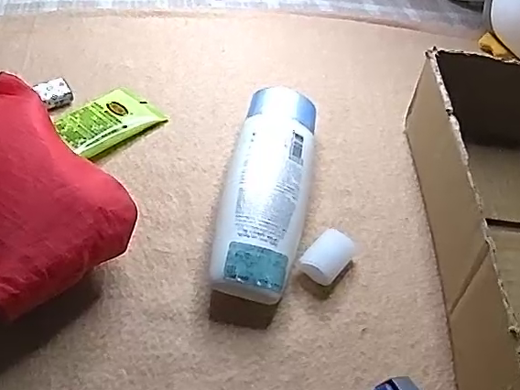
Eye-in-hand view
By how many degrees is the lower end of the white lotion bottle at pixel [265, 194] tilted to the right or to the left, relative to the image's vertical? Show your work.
Ends: lower [244, 299]; upper [284, 87]
Result: left by 11°
